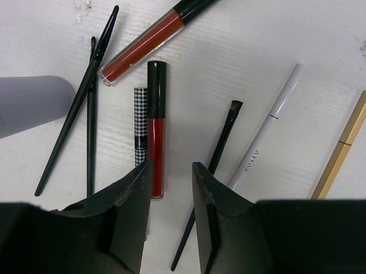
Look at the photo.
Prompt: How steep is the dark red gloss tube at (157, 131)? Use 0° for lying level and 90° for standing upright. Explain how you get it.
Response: Ends: upper (155, 61); lower (158, 200)
Axis, lower to upper (right, down, forward): [0.01, -0.95, -0.31]
Up: [-0.01, 0.27, -0.96]
Result: 2 deg

